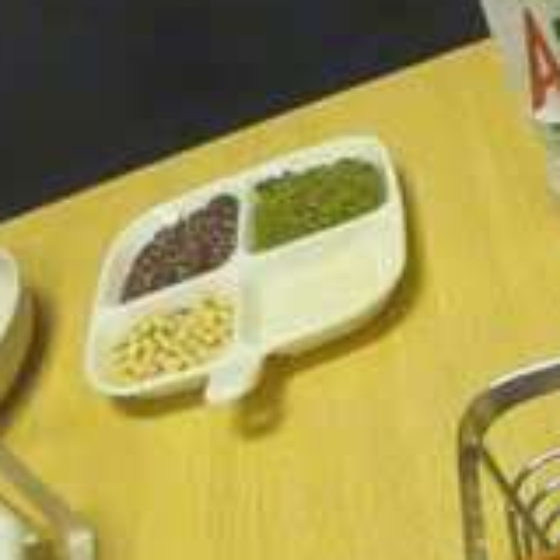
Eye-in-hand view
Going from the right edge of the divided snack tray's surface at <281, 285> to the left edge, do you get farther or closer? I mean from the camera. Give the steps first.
Normal (right, down, forward): (-0.45, -0.73, -0.51)
Result: farther
